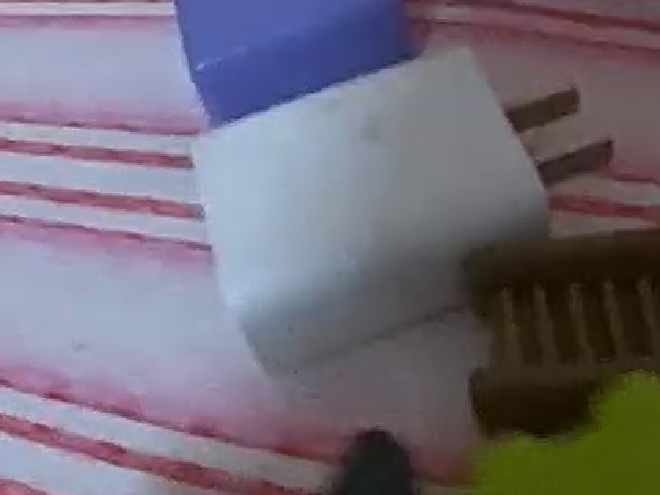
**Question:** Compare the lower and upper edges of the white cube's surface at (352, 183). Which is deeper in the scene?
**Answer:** the upper edge

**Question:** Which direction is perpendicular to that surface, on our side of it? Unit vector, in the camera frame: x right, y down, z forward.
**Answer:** (-0.21, -0.58, -0.78)

